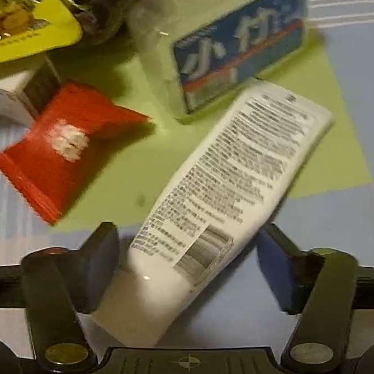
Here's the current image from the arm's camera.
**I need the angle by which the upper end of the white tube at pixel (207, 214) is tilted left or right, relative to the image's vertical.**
36 degrees right

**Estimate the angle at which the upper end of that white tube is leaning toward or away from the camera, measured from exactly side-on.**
21 degrees away from the camera

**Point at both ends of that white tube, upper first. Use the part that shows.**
(295, 87) and (115, 337)

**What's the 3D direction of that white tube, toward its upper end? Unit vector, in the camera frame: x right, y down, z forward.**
[0.57, -0.75, 0.33]

